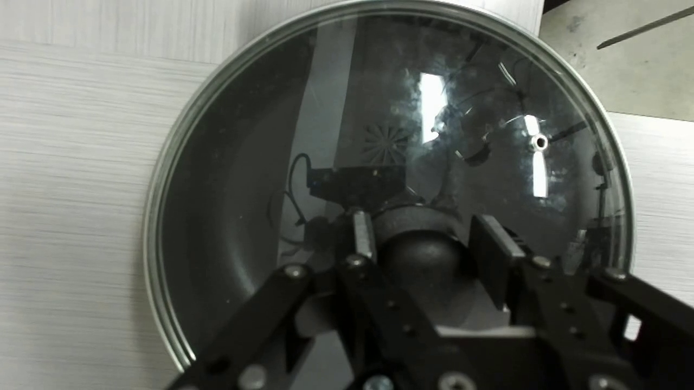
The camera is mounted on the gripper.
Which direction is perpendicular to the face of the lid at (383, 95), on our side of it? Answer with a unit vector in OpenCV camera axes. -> [-0.07, 0.07, -0.99]
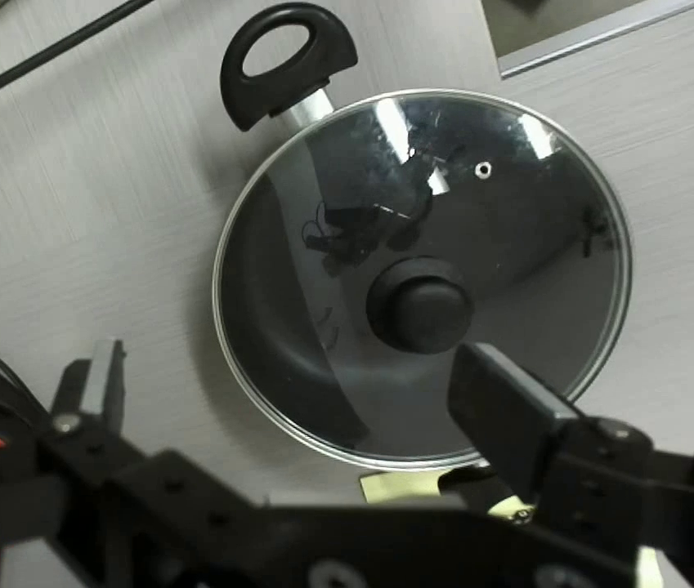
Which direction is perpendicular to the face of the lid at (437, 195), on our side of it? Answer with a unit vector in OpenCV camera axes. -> [-0.05, 0.30, -0.95]
